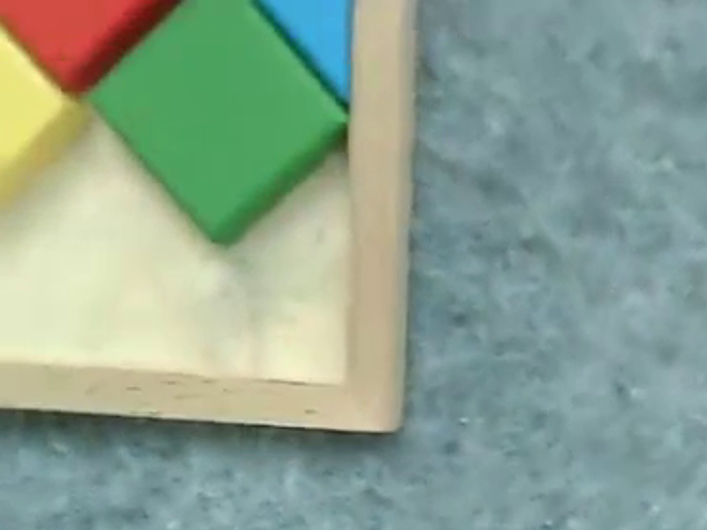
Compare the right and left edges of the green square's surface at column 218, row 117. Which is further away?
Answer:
left
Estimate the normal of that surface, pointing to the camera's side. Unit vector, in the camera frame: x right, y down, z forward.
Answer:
x=-0.32, y=-0.06, z=-0.95
